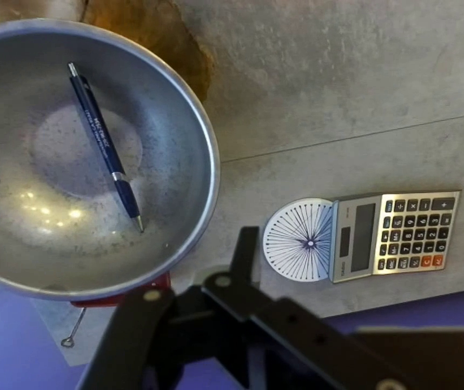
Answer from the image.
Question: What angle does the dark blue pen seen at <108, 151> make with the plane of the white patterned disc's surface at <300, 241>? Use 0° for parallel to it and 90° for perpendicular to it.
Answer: 4°

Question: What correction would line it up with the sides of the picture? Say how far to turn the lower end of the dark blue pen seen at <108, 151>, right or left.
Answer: Turn it 23° left

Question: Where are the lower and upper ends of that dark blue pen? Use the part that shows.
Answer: <141, 232> and <71, 62>

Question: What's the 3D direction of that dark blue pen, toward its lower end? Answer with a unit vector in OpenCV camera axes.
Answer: [0.28, 0.91, 0.30]

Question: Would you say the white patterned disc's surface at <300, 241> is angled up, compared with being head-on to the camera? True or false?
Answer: False

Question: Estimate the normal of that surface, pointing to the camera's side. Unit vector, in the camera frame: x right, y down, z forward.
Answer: [-0.08, 0.41, -0.91]

